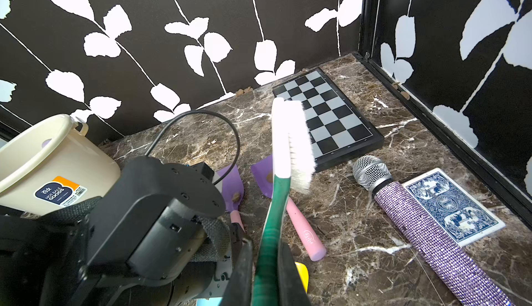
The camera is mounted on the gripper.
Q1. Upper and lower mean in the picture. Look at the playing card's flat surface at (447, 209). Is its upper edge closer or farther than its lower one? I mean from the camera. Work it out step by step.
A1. Normal (right, down, forward): (-0.30, -0.58, -0.76)
Result: Farther

